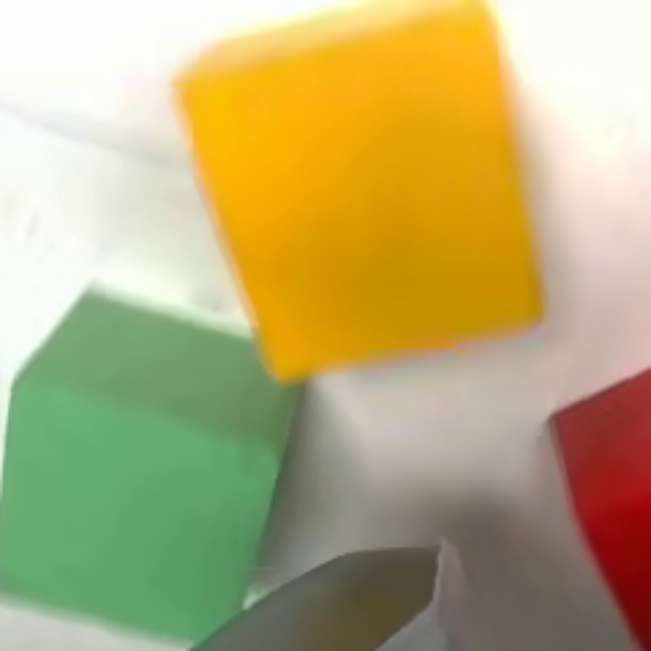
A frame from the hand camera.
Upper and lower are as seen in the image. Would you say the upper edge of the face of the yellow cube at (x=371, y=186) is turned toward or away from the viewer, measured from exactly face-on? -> toward
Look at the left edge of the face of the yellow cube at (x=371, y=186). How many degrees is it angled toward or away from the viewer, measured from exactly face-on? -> 3° away
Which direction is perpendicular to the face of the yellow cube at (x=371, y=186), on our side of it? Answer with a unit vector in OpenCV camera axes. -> (-0.09, 0.32, -0.94)
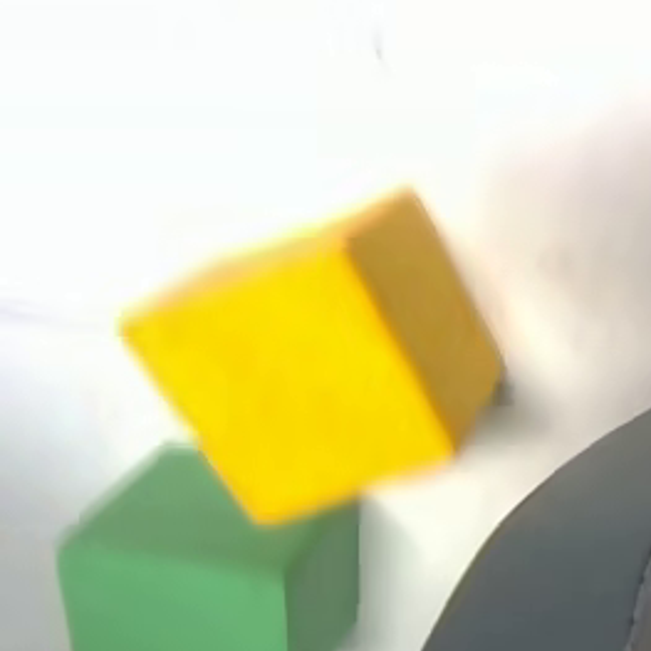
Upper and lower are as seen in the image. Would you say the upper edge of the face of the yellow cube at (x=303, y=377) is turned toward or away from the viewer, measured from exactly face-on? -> toward
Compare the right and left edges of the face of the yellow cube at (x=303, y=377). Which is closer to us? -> right
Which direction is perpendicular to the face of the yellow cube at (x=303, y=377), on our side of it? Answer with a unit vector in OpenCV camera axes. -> (-0.35, 0.34, -0.87)
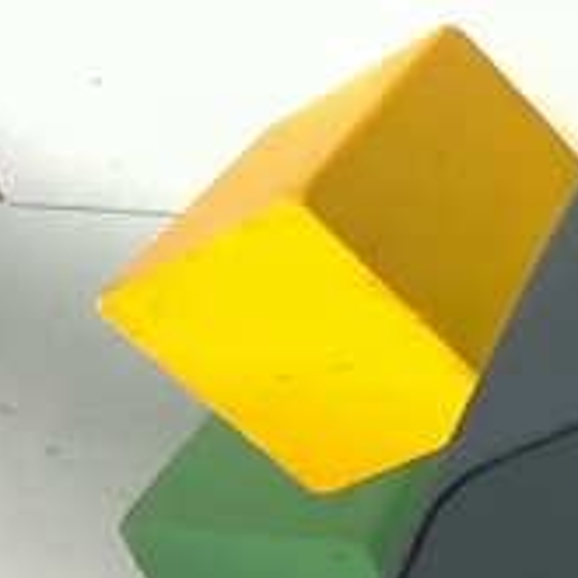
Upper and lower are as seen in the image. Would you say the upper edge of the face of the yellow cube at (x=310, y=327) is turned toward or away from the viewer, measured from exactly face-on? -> toward
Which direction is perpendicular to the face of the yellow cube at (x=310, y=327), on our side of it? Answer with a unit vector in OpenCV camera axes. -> (-0.49, 0.64, -0.60)
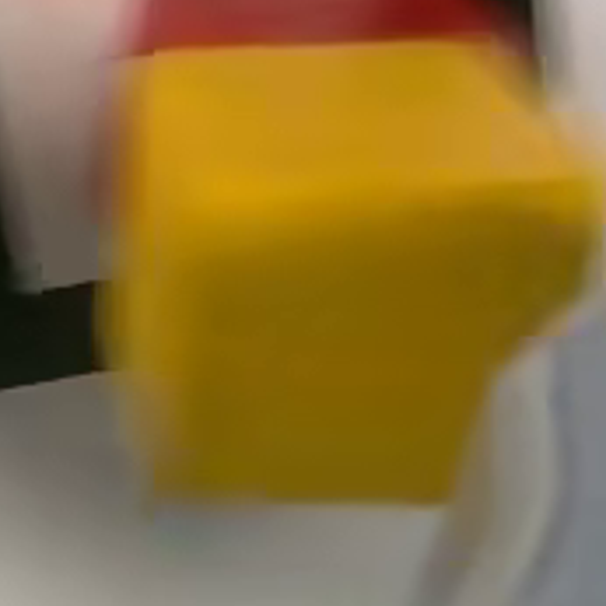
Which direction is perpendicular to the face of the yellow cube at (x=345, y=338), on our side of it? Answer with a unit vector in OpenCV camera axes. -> (0.18, 0.49, -0.85)
